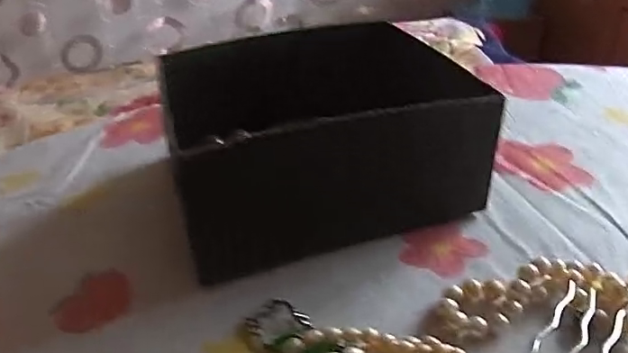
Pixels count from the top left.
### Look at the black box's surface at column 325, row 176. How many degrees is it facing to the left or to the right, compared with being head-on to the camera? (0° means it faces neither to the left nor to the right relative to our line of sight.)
22 degrees right

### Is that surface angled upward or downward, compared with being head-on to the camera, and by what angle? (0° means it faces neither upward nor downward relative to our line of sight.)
30 degrees down

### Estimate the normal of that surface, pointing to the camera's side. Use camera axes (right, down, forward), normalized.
x=0.31, y=0.47, z=-0.83

